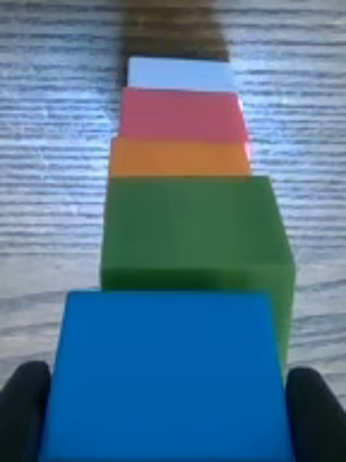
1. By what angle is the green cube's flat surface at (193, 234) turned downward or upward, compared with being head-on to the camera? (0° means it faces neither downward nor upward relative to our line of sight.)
Up by 56°.
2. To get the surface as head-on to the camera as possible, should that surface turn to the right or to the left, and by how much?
Turn it right by 1°.
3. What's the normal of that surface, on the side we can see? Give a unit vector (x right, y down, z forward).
x=-0.02, y=-0.83, z=-0.56
